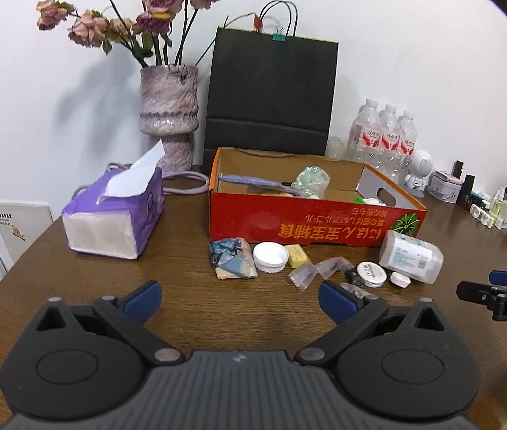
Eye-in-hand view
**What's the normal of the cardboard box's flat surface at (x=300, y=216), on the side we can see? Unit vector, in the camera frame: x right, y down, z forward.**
x=0.08, y=0.52, z=-0.85

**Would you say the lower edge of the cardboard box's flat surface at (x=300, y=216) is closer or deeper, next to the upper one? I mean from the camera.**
Deeper.

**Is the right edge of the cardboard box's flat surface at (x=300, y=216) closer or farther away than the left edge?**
Farther away.

